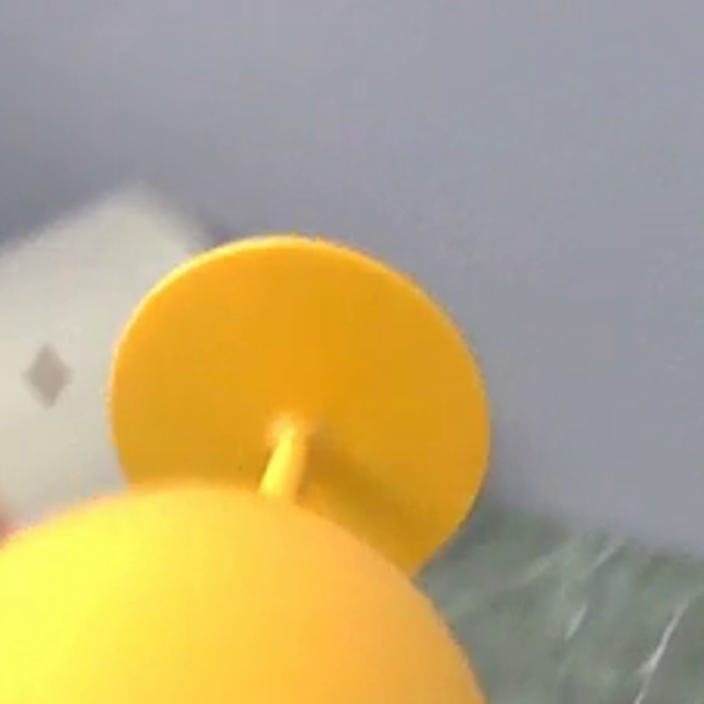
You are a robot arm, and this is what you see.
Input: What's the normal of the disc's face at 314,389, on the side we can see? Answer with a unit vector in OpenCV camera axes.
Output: x=-0.07, y=0.21, z=-0.97
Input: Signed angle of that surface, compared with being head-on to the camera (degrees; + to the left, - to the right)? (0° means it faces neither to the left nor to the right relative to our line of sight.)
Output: 6
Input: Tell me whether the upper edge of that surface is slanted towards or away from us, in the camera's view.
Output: Towards
